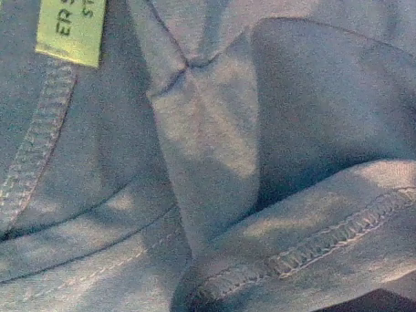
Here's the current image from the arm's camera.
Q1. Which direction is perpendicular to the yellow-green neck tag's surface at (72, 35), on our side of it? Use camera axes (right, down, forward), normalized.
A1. [-0.07, 0.03, -1.00]

